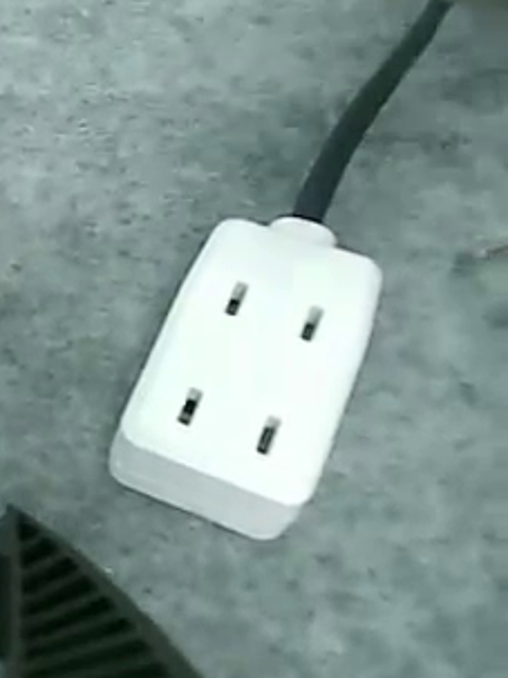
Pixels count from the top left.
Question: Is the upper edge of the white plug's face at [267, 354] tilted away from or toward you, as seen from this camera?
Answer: Away

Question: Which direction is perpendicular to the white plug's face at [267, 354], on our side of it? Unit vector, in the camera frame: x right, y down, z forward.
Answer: [0.21, -0.49, -0.85]

